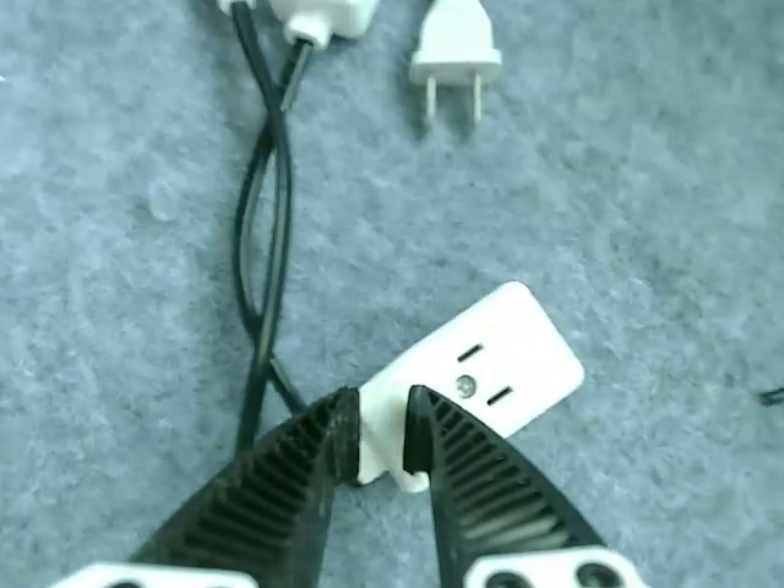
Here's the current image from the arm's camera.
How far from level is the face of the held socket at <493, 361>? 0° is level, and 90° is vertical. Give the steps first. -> Normal (right, down, forward): [0.05, -0.10, -0.99]
Up: [-0.02, -0.13, -0.99]
Result: 4°
